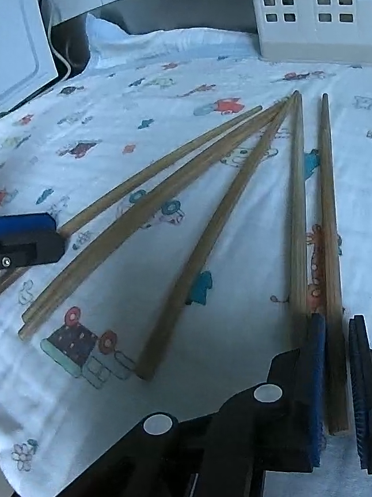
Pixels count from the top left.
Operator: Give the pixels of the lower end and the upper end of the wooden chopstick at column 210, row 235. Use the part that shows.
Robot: column 142, row 378 and column 292, row 98
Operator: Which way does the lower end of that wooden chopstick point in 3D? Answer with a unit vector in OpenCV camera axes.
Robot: x=-0.43, y=0.74, z=-0.52
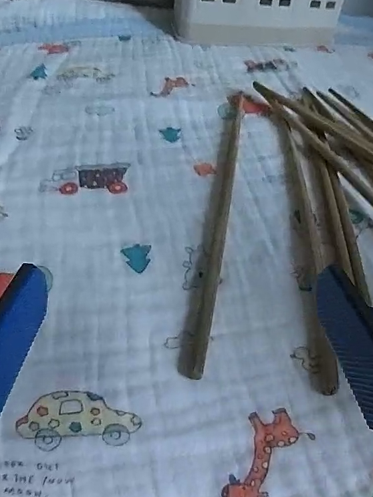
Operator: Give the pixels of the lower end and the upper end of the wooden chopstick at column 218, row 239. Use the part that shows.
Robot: column 192, row 378 and column 240, row 97
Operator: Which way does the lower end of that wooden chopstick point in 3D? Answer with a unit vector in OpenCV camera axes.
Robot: x=-0.18, y=0.77, z=-0.61
